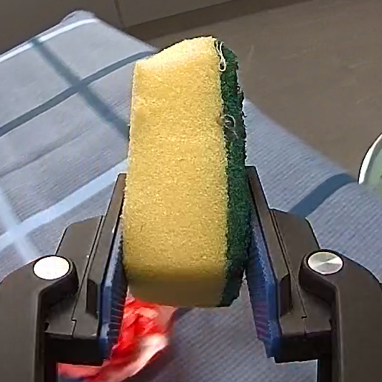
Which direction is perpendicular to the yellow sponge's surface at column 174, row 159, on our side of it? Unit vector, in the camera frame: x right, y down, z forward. (-0.11, -0.40, -0.91)
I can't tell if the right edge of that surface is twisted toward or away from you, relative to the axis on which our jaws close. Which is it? Toward.
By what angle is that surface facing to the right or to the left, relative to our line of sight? 9° left.
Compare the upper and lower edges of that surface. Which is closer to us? Lower.
